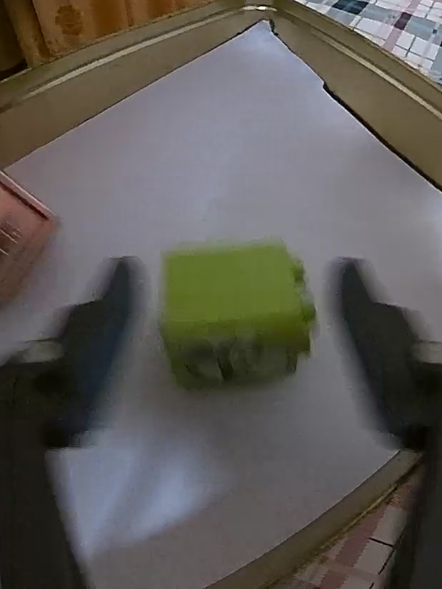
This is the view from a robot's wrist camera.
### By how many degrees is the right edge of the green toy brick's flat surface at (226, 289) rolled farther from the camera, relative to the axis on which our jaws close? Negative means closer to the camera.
-5

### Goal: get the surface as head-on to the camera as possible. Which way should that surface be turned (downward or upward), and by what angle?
Turn it down by 30 deg.

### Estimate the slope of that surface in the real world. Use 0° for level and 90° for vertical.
7 deg.

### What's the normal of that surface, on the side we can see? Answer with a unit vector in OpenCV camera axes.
(-0.11, -0.49, -0.87)

